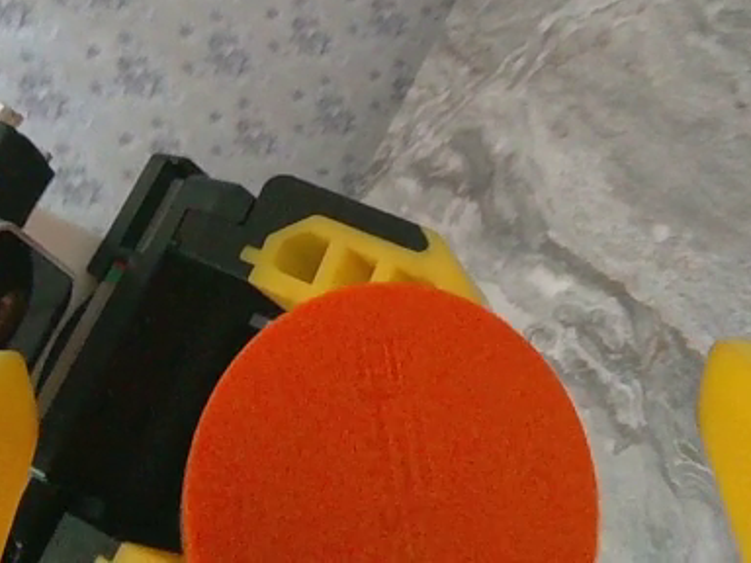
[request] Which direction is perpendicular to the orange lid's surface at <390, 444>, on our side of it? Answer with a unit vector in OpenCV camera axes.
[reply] x=0.06, y=-0.24, z=-0.97
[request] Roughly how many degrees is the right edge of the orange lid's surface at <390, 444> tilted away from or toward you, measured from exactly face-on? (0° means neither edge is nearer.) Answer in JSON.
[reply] {"direction": "away", "degrees": 5}
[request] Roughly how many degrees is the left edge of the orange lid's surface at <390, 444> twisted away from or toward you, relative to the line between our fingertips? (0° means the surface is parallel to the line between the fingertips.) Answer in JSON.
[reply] {"direction": "toward", "degrees": 3}
